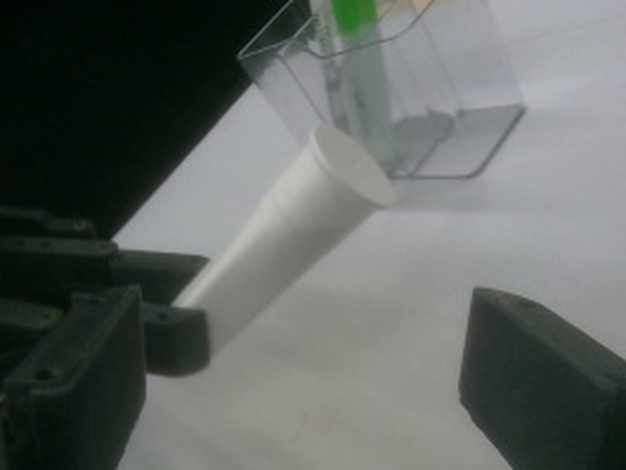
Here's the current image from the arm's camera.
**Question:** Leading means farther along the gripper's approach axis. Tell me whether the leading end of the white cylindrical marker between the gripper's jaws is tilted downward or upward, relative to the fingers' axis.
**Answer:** downward

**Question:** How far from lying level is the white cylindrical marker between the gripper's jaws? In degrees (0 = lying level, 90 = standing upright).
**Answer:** 21°

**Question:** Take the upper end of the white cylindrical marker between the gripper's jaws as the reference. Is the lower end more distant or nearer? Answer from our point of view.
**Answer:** more distant

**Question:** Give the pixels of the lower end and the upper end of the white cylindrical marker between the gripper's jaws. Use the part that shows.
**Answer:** [193, 335] and [363, 149]

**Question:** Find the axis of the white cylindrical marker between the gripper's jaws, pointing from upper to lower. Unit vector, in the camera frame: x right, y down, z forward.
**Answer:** x=-0.61, y=0.64, z=0.46

